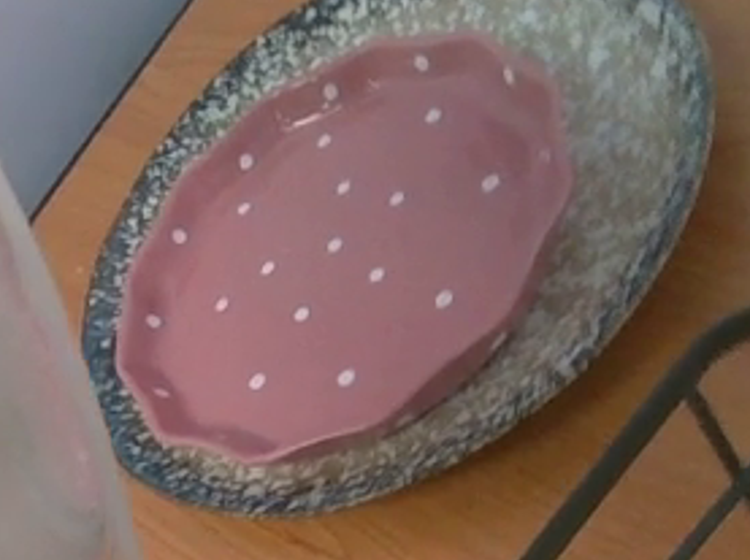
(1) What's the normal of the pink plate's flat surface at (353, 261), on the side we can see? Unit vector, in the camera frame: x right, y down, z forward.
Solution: x=-0.46, y=-0.55, z=-0.70
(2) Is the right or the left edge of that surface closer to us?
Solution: The right edge
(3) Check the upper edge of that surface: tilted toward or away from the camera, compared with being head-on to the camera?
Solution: Away
